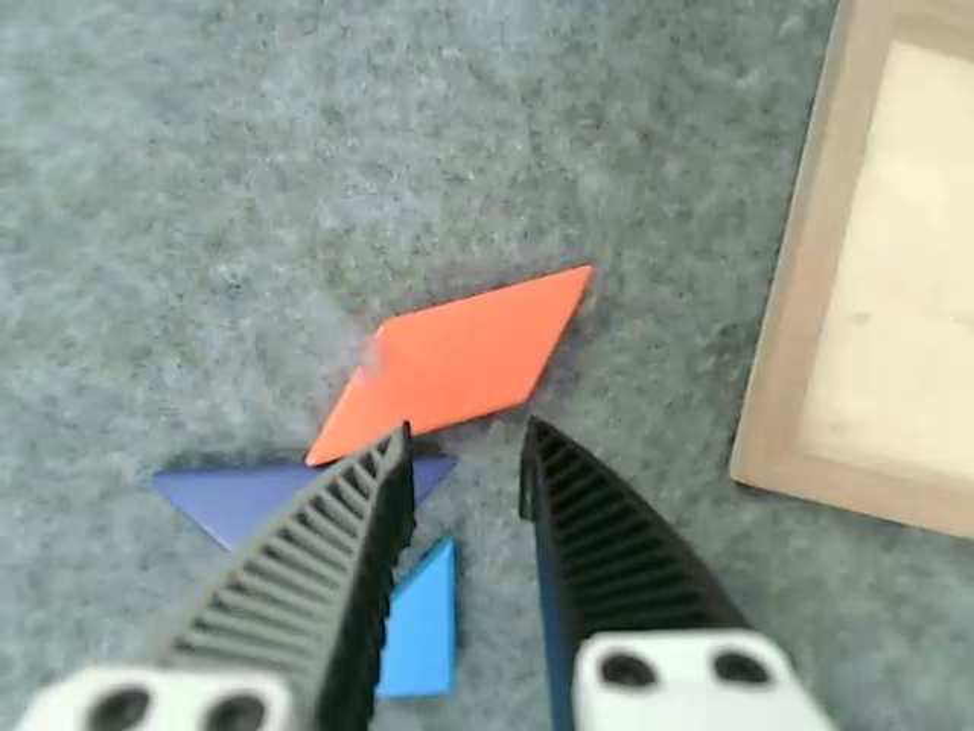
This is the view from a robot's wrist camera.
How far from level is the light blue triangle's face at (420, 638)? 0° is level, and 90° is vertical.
2 deg

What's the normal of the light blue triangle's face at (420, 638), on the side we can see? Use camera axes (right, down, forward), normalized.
(0.14, 0.04, -0.99)

